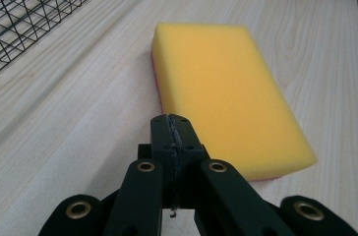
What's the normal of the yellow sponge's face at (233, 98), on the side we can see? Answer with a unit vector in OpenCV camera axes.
[0.25, -0.46, -0.85]
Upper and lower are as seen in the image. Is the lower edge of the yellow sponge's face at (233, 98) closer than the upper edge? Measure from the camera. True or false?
true
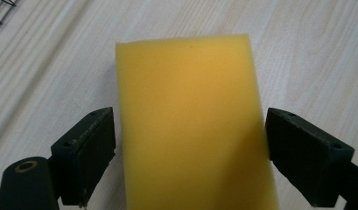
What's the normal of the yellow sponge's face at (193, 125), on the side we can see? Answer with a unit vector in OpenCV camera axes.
[0.12, -0.11, -0.99]
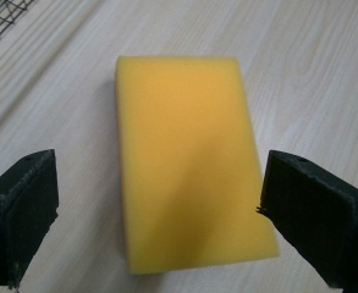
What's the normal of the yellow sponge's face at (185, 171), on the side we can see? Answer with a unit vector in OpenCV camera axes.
[0.27, -0.26, -0.93]
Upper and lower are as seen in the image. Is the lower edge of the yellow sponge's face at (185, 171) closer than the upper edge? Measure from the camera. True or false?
true
